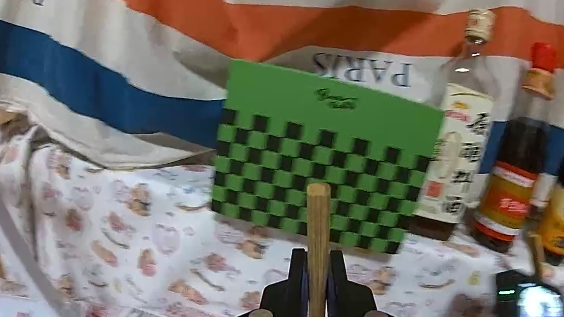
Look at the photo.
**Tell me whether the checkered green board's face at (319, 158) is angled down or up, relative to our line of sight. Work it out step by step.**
Normal (right, down, forward): x=-0.16, y=0.24, z=-0.96
Result: Down

